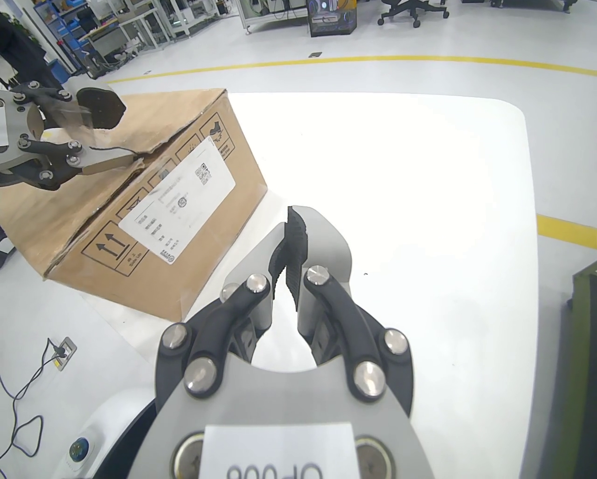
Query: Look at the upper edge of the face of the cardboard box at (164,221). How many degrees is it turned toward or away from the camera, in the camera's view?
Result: 16° toward
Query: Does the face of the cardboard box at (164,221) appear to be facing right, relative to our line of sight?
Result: Yes
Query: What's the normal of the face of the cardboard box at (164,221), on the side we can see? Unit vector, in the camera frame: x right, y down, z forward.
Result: x=0.88, y=0.26, z=-0.39
